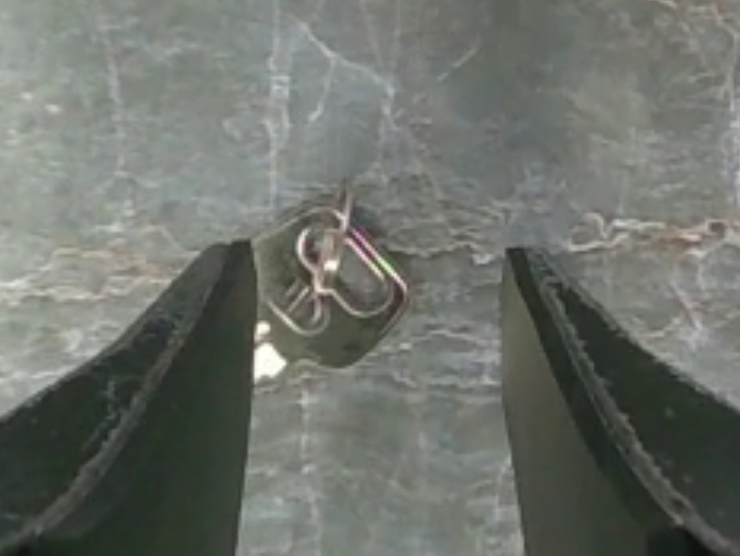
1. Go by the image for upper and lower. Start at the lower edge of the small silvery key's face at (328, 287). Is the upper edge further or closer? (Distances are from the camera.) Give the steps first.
Normal (right, down, forward): x=0.01, y=0.28, z=-0.96
Result: Closer
